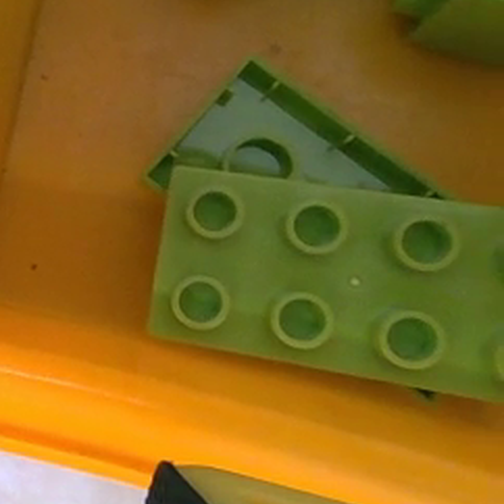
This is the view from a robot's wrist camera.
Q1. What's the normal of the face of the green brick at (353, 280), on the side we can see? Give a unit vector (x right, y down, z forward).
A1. x=0.15, y=-0.06, z=-0.99

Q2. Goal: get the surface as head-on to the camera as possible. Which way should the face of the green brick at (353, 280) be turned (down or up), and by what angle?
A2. turn it 2 degrees down

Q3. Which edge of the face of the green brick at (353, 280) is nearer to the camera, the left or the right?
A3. left

